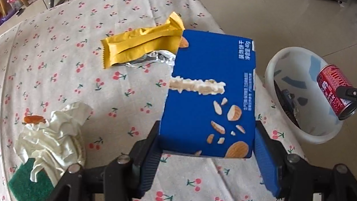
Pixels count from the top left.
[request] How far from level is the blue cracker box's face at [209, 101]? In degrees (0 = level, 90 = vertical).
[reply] 8 degrees
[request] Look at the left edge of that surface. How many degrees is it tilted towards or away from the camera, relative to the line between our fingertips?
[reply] towards by 4 degrees
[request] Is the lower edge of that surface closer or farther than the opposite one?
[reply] closer
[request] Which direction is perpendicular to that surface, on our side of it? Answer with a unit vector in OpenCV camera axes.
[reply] (-0.07, -0.29, -0.95)
